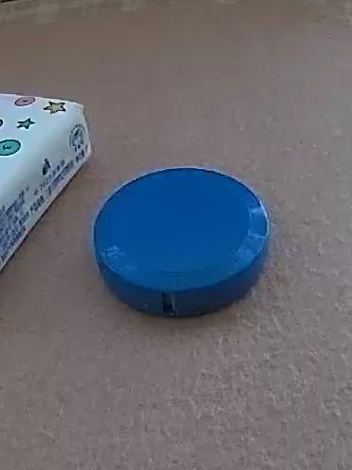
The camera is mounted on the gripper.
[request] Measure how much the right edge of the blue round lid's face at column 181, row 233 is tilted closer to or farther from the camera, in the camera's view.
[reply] Closer by 3°
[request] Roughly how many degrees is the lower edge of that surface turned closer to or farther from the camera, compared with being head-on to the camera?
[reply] Closer by 43°
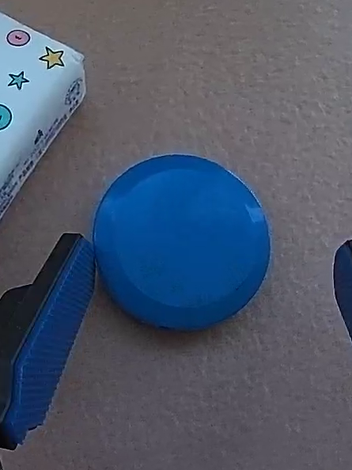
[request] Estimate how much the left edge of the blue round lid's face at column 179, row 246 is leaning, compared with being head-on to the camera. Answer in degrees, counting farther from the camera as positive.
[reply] -9
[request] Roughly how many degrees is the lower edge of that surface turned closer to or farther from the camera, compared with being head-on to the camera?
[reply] Closer by 11°
